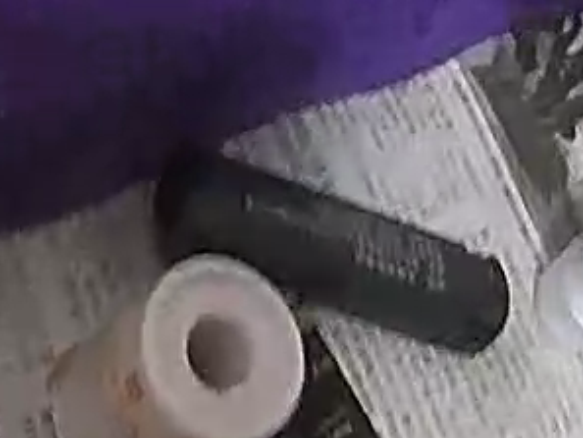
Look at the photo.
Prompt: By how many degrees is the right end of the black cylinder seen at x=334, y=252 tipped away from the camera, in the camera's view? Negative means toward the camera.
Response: 29

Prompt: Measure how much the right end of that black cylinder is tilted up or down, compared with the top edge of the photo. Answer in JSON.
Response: {"direction": "down", "degrees": 22}

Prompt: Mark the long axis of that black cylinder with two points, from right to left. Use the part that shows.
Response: x=507, y=324 and x=158, y=180

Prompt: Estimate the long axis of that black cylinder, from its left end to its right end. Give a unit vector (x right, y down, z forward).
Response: x=0.84, y=0.34, z=0.43

